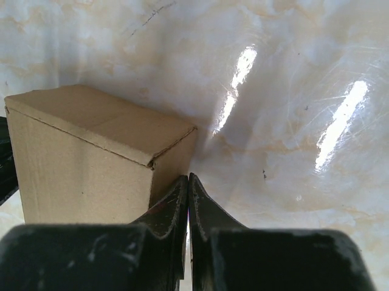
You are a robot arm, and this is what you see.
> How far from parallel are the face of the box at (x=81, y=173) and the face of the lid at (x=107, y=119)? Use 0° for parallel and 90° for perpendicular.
89 degrees
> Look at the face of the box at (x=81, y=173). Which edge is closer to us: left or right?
right
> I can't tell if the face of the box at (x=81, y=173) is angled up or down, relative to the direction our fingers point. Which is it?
up
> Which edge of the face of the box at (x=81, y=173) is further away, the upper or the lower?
lower
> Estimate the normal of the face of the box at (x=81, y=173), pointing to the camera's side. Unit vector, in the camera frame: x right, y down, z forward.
(-0.36, 0.36, -0.86)
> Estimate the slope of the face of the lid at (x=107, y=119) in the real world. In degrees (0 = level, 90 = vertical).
90 degrees
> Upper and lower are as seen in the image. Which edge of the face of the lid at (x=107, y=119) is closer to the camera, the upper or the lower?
lower
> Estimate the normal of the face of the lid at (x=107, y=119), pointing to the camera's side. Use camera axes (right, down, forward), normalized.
(0.21, -0.87, -0.45)
